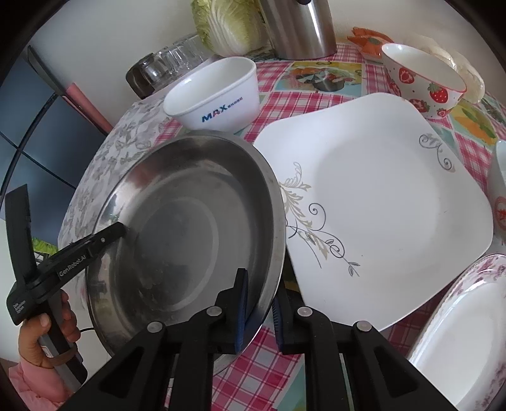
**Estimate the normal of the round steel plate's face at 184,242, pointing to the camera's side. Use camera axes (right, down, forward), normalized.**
(-0.33, -0.42, -0.84)

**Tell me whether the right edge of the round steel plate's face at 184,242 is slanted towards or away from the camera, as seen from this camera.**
towards

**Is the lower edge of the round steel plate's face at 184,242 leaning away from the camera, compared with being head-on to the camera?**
no

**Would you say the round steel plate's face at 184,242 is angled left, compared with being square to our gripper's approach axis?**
yes

